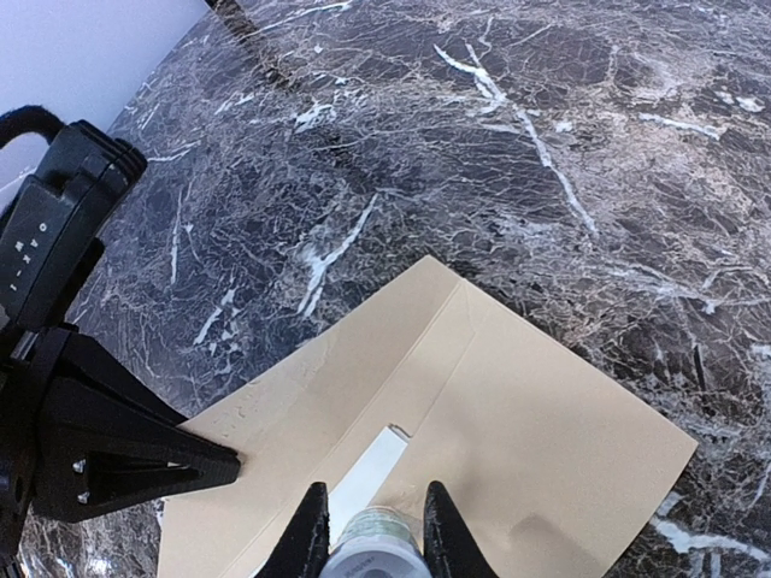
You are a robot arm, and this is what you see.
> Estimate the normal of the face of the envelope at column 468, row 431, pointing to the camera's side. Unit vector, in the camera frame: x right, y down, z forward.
(-0.34, -0.40, -0.85)
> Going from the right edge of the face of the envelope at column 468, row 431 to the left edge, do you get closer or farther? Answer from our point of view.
farther
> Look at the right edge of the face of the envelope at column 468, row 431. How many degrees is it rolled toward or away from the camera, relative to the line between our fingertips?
21 degrees toward the camera
